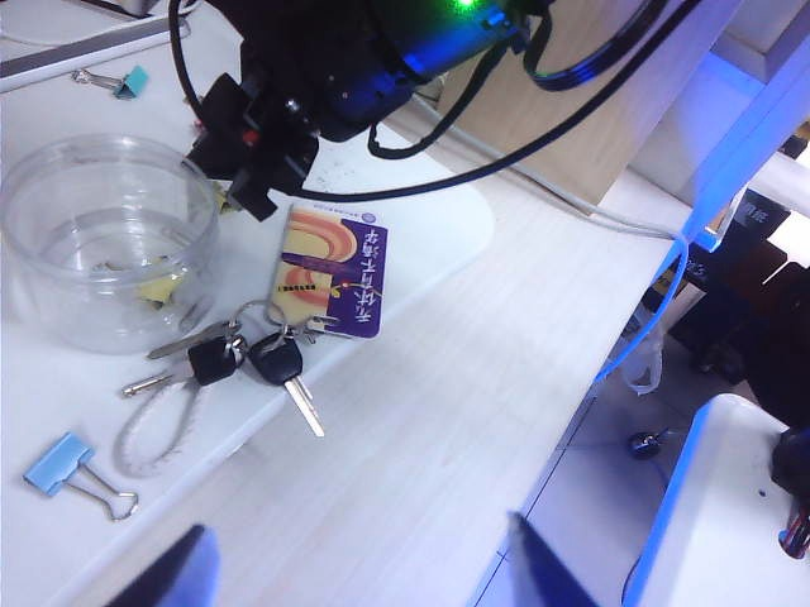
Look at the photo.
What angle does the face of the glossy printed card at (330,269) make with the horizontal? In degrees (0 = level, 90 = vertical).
1 degree

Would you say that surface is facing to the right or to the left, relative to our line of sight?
to the right

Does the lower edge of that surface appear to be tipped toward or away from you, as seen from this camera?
toward me

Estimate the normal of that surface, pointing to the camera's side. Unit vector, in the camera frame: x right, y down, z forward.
(0.26, -0.59, -0.76)

